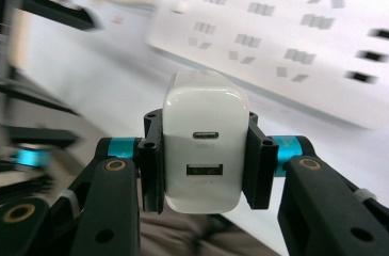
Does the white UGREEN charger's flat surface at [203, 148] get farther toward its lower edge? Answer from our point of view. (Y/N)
Y
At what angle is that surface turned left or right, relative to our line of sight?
5° right
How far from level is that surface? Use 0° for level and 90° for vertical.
32°
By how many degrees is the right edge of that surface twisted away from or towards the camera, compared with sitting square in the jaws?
2° towards the camera
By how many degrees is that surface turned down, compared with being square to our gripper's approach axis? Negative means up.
0
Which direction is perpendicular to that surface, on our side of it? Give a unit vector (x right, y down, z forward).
x=0.05, y=0.29, z=-0.95
